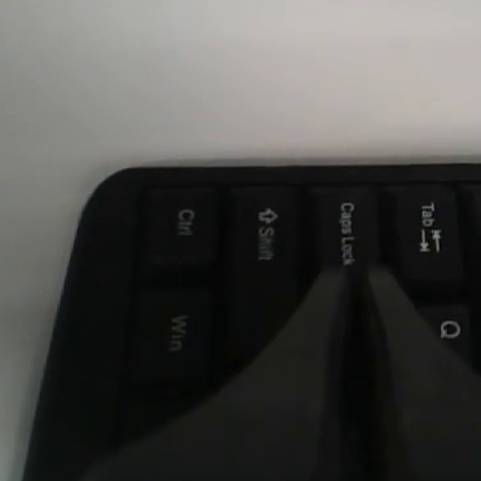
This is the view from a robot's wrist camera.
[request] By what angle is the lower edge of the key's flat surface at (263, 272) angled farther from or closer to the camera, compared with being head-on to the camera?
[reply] closer to the camera by 15 deg
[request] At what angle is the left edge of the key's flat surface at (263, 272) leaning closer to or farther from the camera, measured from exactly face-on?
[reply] farther from the camera by 4 deg
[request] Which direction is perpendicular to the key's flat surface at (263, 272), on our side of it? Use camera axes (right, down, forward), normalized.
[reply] (-0.10, -0.30, -0.95)
